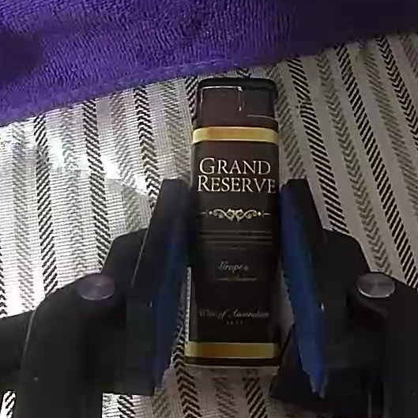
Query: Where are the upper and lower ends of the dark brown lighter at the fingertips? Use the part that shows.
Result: (233, 77) and (237, 366)
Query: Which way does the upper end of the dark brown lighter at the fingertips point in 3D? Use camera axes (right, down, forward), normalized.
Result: [0.01, -0.97, 0.23]
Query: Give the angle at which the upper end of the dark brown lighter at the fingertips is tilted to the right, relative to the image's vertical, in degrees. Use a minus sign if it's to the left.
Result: -1
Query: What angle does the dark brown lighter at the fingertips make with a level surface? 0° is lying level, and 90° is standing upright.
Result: 0°
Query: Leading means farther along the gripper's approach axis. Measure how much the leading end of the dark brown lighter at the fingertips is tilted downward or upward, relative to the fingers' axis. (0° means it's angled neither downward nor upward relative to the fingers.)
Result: 45° upward
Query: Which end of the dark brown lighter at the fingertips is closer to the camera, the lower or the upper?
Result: the lower end
